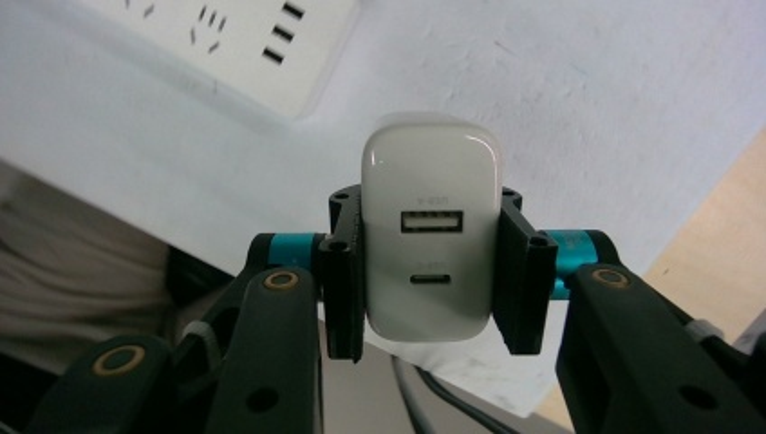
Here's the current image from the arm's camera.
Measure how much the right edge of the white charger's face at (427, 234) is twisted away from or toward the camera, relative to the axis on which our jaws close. 0 deg
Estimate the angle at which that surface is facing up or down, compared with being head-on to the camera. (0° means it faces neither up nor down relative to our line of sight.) down by 18 deg
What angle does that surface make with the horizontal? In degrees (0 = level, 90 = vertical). 2 deg
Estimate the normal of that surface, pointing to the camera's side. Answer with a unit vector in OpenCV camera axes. x=0.00, y=0.27, z=-0.96
